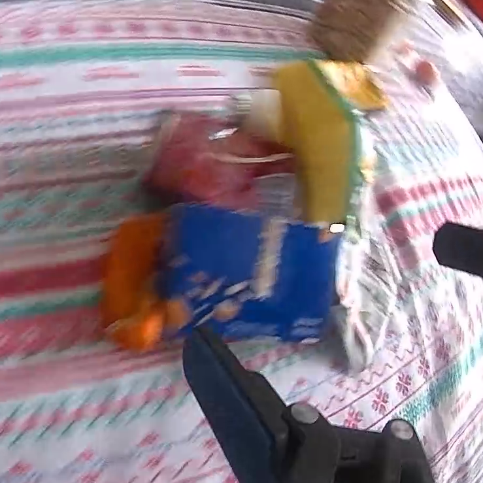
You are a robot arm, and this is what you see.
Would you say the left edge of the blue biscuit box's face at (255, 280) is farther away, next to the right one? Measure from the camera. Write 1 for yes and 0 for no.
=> 0
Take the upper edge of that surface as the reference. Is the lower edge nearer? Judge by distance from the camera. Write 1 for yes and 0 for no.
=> 0
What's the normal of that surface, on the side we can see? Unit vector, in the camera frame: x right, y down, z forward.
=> [0.41, 0.16, -0.90]
